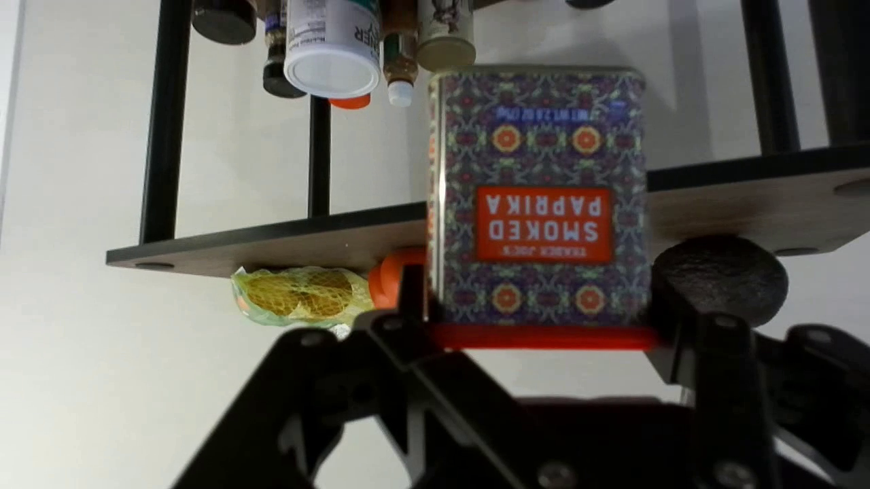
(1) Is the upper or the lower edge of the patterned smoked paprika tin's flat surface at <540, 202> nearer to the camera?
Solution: Lower.
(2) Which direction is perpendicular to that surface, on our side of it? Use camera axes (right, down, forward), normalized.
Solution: [0.00, -0.12, -0.99]
